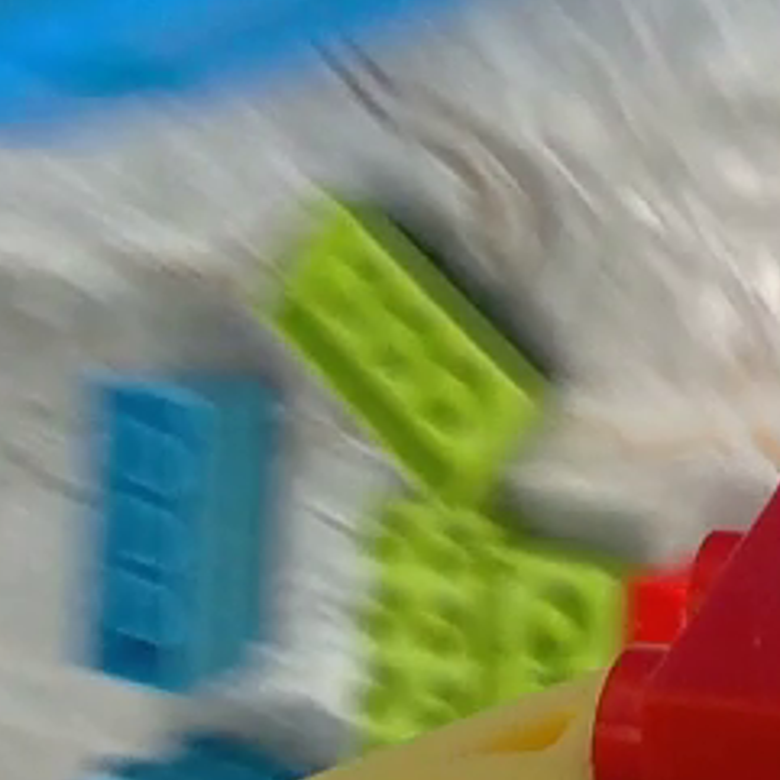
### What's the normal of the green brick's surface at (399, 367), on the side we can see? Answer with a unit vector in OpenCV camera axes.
x=-0.70, y=0.15, z=-0.70

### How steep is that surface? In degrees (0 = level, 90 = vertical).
3°.

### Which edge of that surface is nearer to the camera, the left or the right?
The right edge.

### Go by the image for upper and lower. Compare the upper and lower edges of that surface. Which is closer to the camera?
The upper edge.

